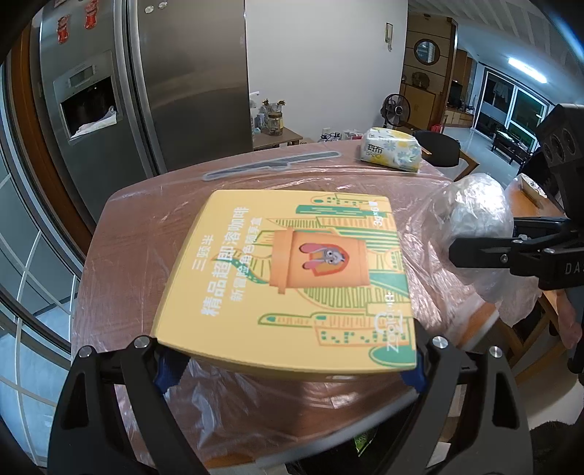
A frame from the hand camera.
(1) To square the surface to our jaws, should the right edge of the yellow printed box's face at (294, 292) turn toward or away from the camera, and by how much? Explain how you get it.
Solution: Normal (right, down, forward): [-0.03, -0.61, -0.79]
Line between the fingertips: [1.00, 0.01, 0.02]
Result: turn it 3° away from the camera
